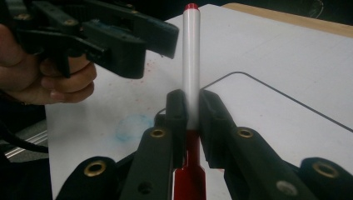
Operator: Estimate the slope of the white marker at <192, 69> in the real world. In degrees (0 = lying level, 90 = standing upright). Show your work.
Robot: Ends: lower <192, 129>; upper <191, 3>
Axis, upper to lower (right, down, forward): [-0.01, 0.98, -0.20]
Up: [-0.15, -0.73, -0.67]
Result: 36 degrees
